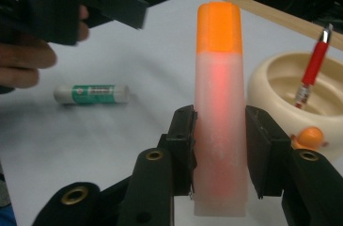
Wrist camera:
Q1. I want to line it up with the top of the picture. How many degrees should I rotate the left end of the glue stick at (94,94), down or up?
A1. turn it 1° up

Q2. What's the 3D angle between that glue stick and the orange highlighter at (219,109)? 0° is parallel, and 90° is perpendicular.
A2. 89°

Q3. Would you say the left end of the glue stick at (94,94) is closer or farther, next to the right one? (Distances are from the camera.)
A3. farther

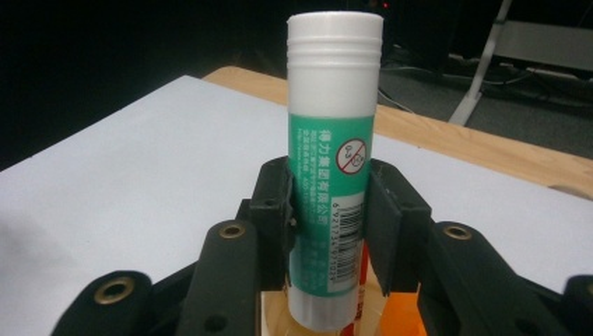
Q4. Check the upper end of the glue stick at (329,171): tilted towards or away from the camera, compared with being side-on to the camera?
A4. towards

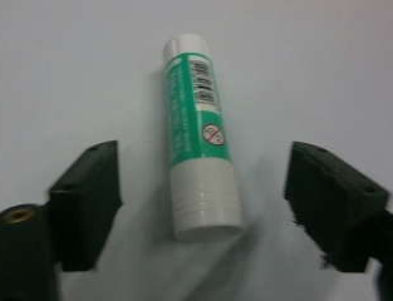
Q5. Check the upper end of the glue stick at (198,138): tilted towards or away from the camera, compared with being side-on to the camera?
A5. away

